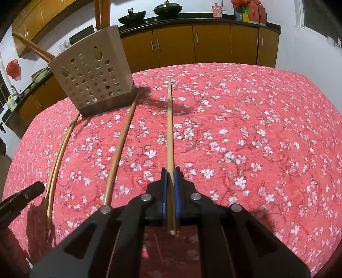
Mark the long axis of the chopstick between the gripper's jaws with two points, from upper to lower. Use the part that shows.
<169, 78> and <171, 235>
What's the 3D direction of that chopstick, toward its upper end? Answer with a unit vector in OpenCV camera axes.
[-0.01, -0.76, 0.65]
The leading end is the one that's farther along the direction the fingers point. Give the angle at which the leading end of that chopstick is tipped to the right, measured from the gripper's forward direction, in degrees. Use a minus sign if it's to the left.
-1
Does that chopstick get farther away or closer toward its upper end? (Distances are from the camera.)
Farther away
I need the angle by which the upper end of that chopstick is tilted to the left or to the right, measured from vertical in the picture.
1° to the left
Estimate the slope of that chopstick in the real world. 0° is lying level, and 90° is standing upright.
2°
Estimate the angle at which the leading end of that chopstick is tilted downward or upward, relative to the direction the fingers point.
35° upward
